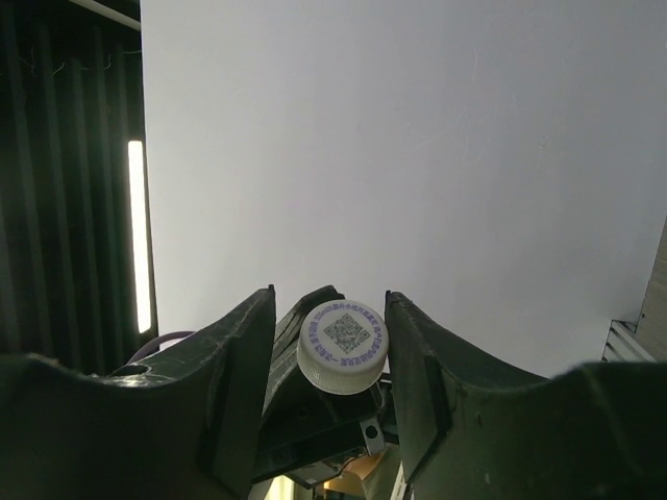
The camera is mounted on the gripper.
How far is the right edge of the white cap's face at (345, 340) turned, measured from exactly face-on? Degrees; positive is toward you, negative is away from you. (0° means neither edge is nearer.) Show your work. Normal (right, down, forward): (-0.04, -0.69, -0.72)
Result: 1
